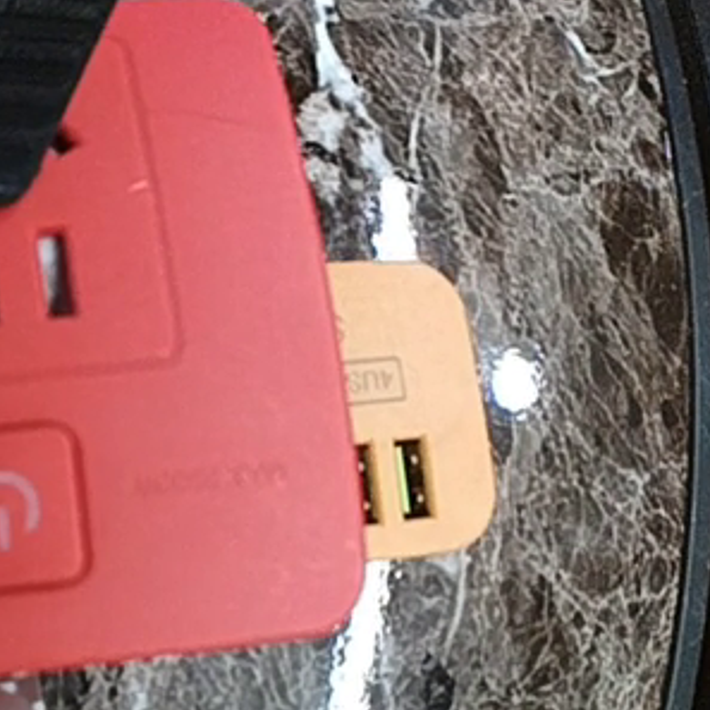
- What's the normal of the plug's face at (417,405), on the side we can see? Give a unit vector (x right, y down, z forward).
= x=0.36, y=-0.21, z=-0.91
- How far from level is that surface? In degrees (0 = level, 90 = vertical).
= 3°
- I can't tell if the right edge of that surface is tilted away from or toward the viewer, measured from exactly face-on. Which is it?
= away from the viewer
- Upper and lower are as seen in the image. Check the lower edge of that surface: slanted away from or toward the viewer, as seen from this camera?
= toward the viewer
